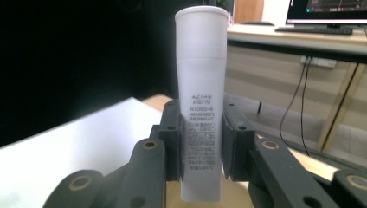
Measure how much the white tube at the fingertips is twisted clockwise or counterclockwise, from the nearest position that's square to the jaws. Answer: CCW by 1 degree
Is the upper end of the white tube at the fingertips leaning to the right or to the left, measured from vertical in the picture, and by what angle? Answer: 0 degrees
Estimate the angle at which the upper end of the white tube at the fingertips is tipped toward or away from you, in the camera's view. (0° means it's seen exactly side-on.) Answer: toward by 7 degrees
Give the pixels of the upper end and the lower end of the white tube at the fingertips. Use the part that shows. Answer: (x=203, y=6) and (x=202, y=202)
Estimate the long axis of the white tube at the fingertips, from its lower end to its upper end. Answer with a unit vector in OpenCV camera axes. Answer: x=0.00, y=-1.00, z=-0.09
